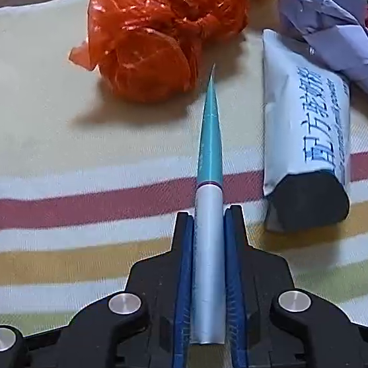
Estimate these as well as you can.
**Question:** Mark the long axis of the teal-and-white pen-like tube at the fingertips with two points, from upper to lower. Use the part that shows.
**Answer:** x=210, y=73 and x=208, y=344

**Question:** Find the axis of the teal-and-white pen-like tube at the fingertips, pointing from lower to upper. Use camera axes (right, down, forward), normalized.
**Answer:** x=0.05, y=-0.79, z=0.61

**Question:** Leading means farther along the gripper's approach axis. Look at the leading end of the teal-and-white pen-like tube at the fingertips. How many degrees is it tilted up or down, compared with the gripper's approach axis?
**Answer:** Up by 29 degrees.

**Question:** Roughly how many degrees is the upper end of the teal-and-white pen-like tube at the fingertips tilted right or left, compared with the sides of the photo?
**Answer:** Right by 1 degree.

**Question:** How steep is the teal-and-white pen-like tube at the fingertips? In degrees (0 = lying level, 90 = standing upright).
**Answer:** 8 degrees.

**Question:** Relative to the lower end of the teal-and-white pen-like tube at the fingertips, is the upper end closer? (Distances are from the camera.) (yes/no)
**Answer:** No.

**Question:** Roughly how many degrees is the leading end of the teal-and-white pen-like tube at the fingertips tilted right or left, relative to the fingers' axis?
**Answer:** Right by 1 degree.

